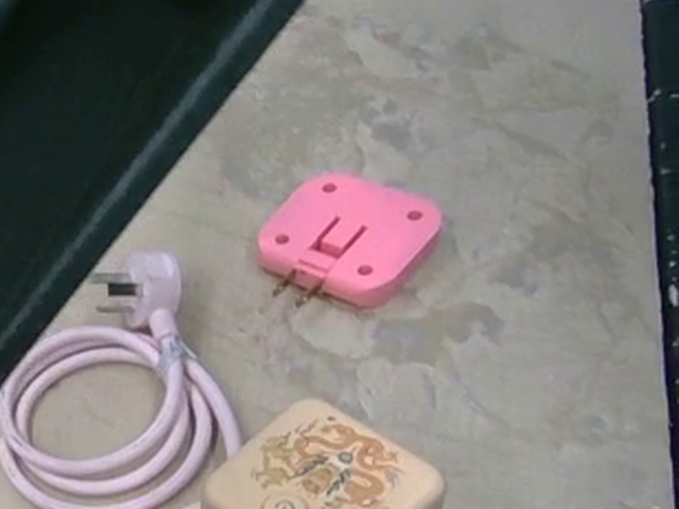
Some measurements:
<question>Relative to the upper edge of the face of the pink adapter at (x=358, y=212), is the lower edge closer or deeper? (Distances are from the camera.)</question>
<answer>closer</answer>
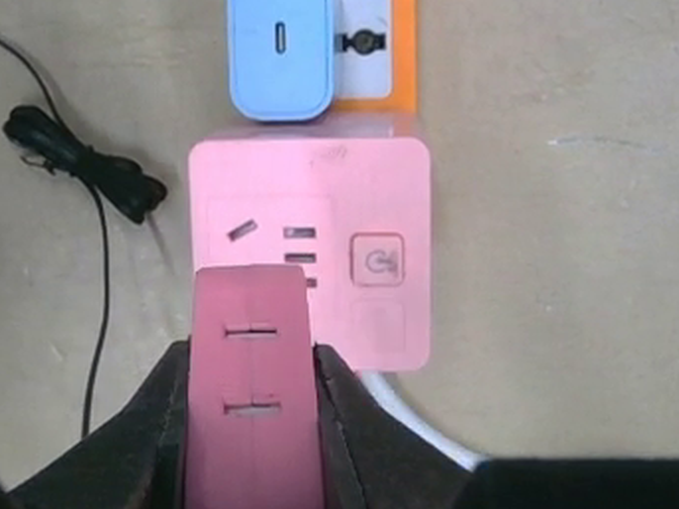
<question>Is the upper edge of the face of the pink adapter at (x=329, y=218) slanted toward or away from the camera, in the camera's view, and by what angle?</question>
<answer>toward by 12 degrees</answer>
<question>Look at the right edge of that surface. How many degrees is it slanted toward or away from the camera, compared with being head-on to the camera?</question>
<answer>toward by 4 degrees</answer>
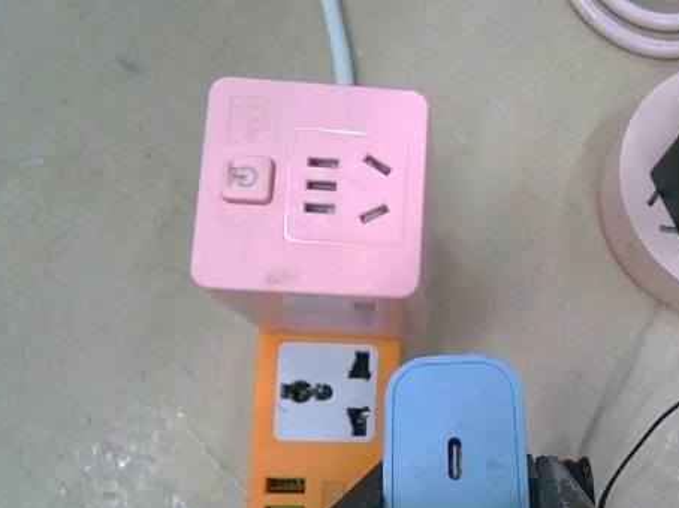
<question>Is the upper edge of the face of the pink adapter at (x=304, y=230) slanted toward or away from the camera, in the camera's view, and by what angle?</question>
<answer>away by 18 degrees</answer>
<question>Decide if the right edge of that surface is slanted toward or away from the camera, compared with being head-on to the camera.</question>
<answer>toward</answer>
